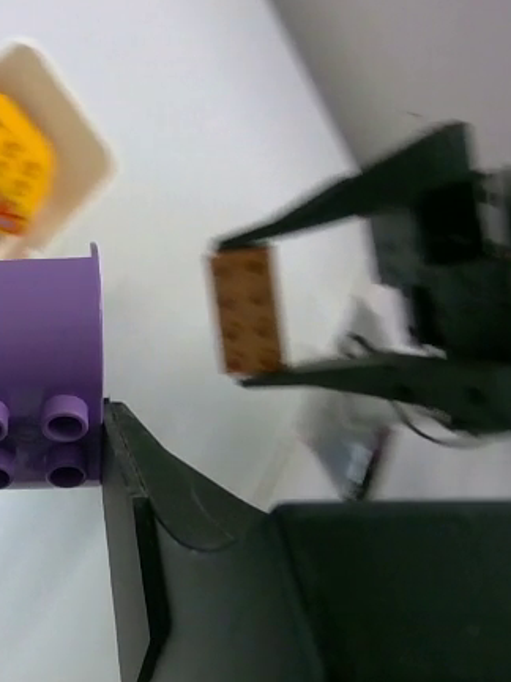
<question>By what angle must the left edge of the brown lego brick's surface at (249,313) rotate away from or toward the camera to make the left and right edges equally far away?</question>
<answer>turn it toward the camera by 6 degrees</answer>
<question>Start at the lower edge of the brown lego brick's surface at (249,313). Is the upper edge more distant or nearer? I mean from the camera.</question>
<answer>nearer</answer>
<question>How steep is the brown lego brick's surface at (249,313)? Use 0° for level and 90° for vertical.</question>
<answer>65 degrees</answer>
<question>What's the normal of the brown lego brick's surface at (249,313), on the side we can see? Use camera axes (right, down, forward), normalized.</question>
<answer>(-0.09, 0.23, -0.97)</answer>
